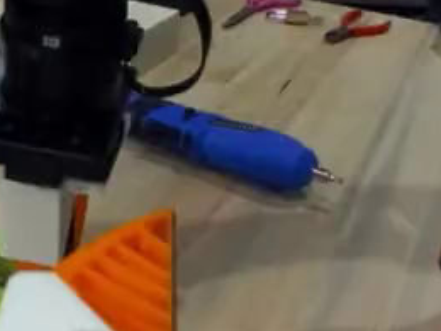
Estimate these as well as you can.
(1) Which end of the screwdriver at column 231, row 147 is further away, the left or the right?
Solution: Left.
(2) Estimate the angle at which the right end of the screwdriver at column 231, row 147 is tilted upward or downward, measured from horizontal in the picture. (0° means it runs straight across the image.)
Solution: 17° down.
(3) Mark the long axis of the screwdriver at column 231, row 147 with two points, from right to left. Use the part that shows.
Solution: column 339, row 181 and column 126, row 115
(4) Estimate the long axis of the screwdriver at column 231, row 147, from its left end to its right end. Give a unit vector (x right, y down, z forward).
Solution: (0.89, 0.29, -0.36)
